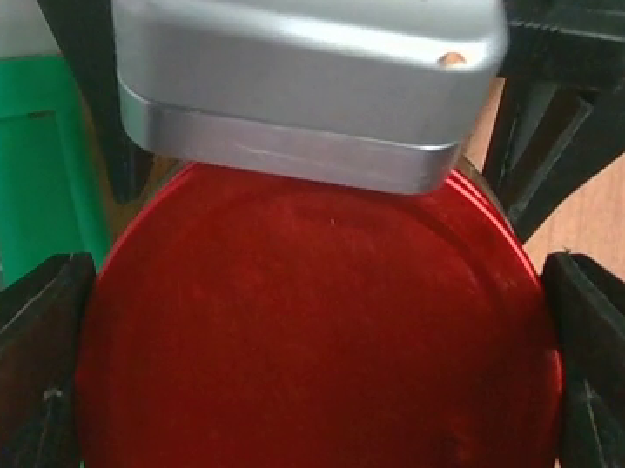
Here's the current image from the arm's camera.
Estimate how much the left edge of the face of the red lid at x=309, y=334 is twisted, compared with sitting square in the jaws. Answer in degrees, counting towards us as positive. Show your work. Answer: Normal (right, down, forward): [-0.04, 0.23, -0.97]
Line between the fingertips: [1.00, 0.00, -0.01]
Result: -1
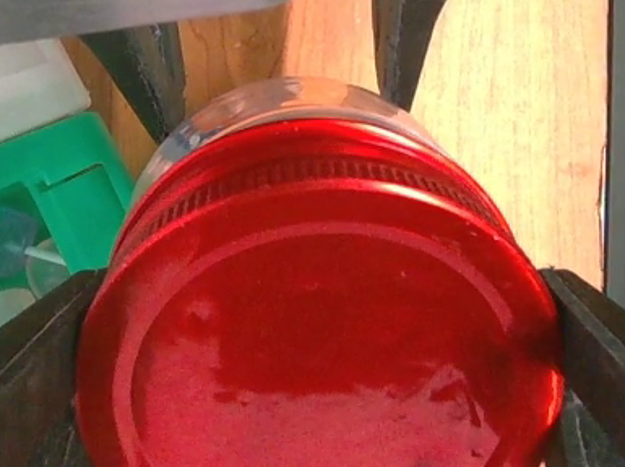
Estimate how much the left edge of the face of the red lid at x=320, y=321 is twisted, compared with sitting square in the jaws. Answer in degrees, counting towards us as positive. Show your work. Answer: Normal (right, down, forward): [0.04, 0.47, -0.88]
Line between the fingertips: [1.00, 0.00, -0.02]
Result: 3
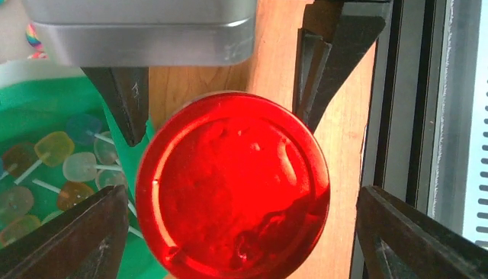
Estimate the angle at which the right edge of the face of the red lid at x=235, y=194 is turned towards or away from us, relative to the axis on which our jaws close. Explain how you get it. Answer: Normal (right, down, forward): [0.14, 0.00, -0.99]
Line between the fingertips: [1.00, 0.00, 0.00]
Result: away from us by 8°
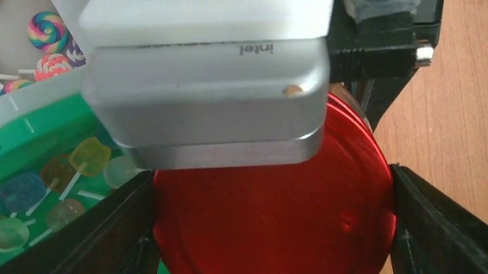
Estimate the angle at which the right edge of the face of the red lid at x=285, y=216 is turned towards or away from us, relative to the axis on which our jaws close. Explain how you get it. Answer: Normal (right, down, forward): [-0.11, 0.31, -0.94]
Line between the fingertips: [1.00, 0.01, -0.09]
Result: towards us by 1°
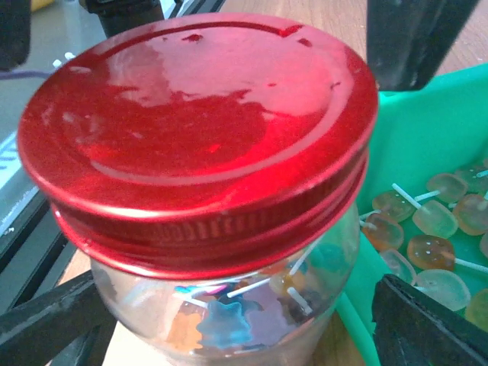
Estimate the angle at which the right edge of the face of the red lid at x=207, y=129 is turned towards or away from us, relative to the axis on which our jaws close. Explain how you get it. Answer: Normal (right, down, forward): [-0.07, -0.61, -0.79]
Line between the fingertips: [1.00, 0.01, -0.02]
Result: towards us by 3°
